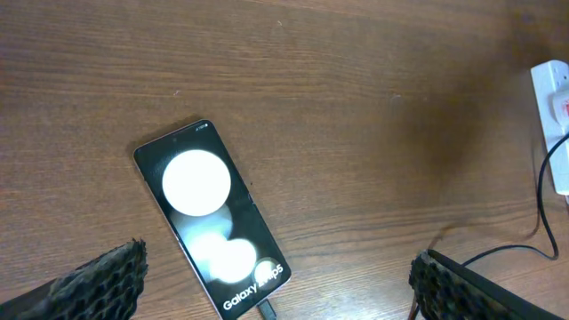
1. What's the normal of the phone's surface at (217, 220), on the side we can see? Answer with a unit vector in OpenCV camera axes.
[0.34, -0.14, -0.93]
